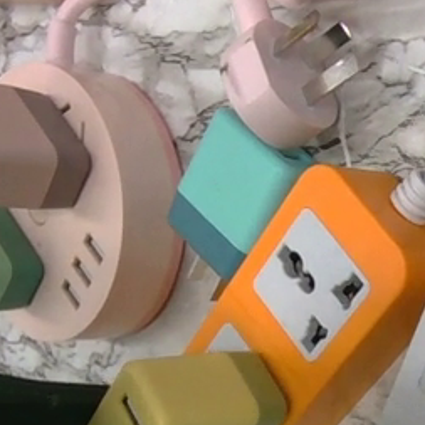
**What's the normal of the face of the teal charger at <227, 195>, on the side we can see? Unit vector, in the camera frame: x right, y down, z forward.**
(-0.74, -0.05, -0.67)

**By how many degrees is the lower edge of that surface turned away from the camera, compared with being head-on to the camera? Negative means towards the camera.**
-6

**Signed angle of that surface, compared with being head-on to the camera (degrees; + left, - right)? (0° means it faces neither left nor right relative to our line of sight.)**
47

